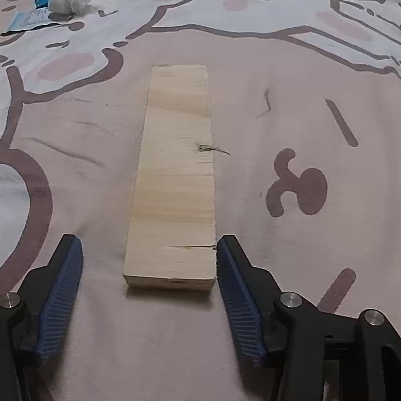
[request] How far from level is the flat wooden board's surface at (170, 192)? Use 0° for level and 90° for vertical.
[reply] 4 degrees
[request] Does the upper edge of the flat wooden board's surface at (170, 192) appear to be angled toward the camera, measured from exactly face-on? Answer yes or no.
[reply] No
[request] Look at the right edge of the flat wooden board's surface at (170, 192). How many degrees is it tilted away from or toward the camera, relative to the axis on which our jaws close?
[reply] Toward the camera by 6 degrees
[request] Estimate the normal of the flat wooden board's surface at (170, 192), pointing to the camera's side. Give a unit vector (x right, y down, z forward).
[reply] x=0.04, y=-0.54, z=-0.84
